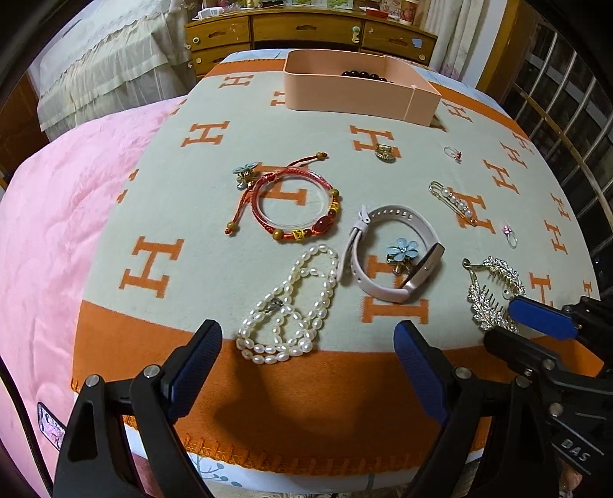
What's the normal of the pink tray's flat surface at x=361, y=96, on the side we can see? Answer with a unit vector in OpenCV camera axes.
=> [0.00, 0.89, -0.46]
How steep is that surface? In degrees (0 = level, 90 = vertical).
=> 89°.
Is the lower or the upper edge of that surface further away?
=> The lower edge.
